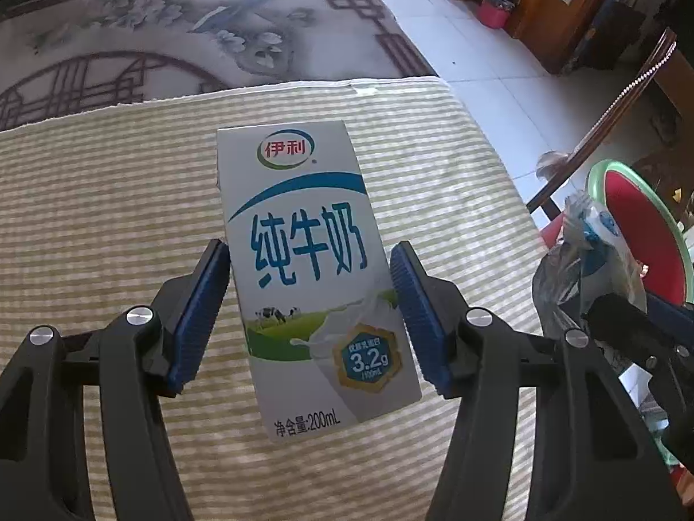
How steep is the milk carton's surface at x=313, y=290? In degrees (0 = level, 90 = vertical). 9°
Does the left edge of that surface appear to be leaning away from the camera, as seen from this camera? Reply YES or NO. NO
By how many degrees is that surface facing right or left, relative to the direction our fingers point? 12° right
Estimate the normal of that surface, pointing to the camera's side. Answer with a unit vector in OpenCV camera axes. [0.26, -0.20, -0.94]
